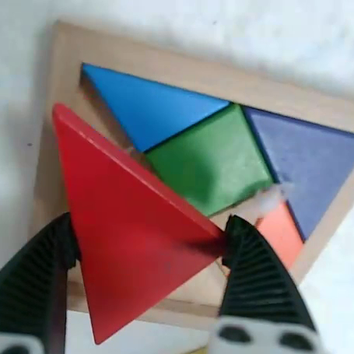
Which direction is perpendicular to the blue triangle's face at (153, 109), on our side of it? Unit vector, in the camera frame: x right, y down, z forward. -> (0.13, 0.43, -0.89)
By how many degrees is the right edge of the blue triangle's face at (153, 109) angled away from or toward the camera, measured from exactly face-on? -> away from the camera by 4°
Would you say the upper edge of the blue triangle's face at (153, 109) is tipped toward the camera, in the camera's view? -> yes
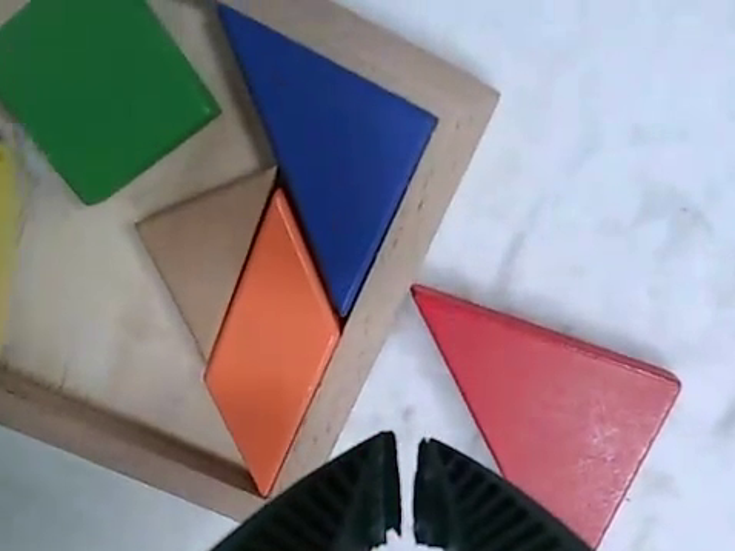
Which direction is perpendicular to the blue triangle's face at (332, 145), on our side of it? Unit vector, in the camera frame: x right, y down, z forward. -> (-0.11, 0.19, -0.98)
